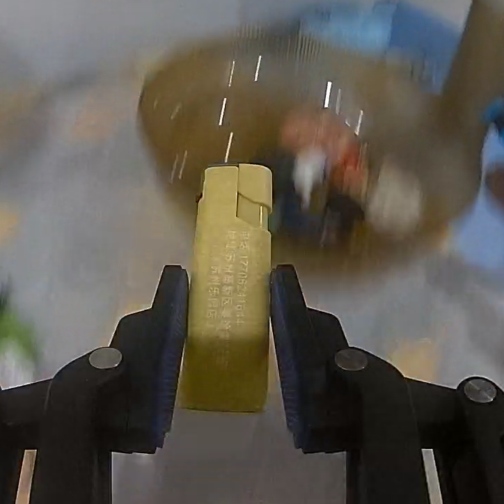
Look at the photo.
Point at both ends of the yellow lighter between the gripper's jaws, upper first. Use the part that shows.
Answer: (235, 164) and (225, 411)
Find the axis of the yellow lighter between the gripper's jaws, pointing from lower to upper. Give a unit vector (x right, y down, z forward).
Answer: [0.01, -0.91, 0.41]
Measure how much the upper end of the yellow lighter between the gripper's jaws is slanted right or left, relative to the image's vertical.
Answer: 2° right
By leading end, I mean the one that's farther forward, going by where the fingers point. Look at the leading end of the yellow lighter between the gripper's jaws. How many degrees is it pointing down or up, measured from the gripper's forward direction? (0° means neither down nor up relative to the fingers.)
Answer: 39° up
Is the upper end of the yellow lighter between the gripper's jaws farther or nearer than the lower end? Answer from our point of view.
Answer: Farther
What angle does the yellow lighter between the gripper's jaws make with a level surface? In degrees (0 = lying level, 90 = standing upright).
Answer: 12°
